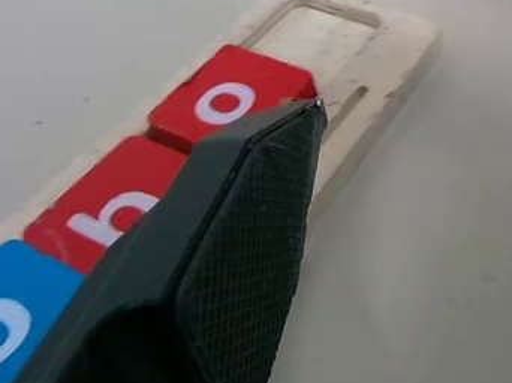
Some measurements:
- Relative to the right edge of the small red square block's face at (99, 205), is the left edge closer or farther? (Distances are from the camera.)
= farther
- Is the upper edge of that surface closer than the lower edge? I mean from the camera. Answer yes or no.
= no
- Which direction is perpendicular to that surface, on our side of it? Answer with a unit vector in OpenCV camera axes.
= (-0.32, -0.58, -0.75)
